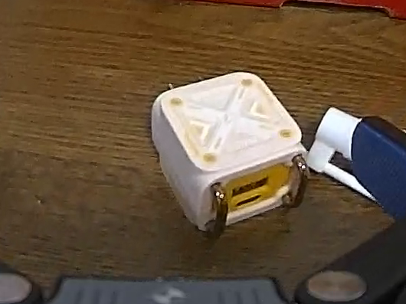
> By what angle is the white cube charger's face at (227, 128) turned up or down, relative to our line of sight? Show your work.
Normal (right, down, forward): [0.07, -0.64, -0.77]
Result: up by 42°
